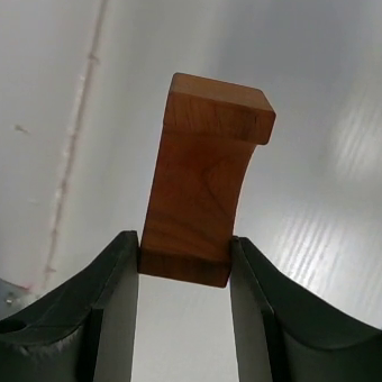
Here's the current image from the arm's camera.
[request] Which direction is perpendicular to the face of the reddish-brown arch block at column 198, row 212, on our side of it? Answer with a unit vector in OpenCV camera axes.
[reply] [-0.01, 0.18, -0.98]
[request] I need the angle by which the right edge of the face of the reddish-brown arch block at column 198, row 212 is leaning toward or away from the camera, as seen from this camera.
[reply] 0 degrees
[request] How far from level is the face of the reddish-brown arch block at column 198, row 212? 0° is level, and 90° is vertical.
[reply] 14 degrees
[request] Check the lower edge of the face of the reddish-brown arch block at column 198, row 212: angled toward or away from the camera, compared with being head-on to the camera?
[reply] away
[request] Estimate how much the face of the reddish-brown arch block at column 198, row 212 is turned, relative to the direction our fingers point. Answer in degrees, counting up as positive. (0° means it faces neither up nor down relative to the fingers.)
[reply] 39
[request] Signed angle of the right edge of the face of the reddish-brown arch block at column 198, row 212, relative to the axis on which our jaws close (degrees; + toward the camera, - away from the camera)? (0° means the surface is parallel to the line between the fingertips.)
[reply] 1
